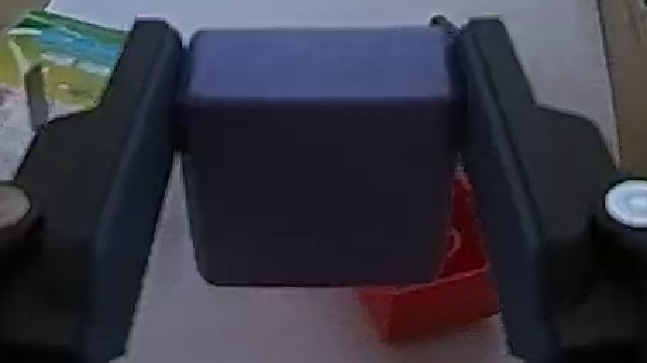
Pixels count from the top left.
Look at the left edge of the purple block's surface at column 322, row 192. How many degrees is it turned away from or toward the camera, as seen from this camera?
3° away
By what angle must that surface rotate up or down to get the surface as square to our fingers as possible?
turn it 8° up
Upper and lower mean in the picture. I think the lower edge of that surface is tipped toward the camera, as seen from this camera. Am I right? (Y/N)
N
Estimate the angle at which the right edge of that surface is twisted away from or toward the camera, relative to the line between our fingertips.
3° toward
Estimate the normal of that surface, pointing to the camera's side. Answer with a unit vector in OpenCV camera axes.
(-0.03, 0.73, -0.68)
